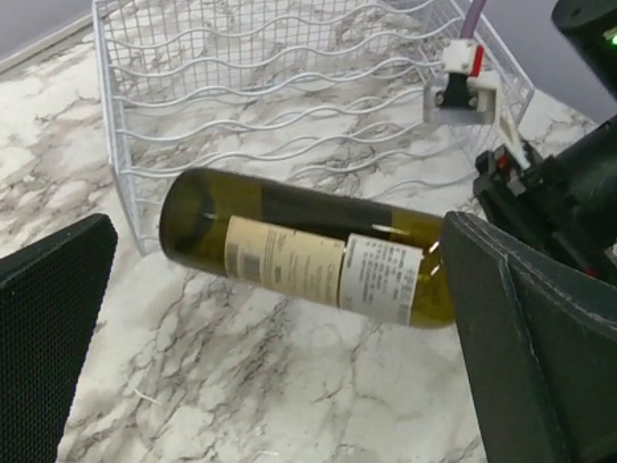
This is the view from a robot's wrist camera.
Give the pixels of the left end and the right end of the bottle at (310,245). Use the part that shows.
(162,206) and (462,285)

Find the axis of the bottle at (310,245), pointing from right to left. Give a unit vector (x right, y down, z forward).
(-0.94, -0.24, 0.24)

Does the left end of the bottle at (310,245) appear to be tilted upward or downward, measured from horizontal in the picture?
up

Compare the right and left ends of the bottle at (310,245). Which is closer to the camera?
right

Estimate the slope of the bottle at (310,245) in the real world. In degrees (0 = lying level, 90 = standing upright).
9°

